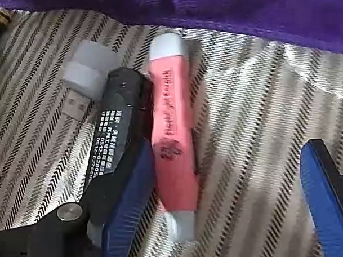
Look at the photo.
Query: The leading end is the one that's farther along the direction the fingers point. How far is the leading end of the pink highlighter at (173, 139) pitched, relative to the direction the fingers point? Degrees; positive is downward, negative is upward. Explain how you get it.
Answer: Ends: upper (169, 32); lower (181, 244)
Axis, lower to upper (right, down, forward): [-0.04, -0.93, 0.37]
Fingers: [0.14, -0.45, 0.88]
Result: -42
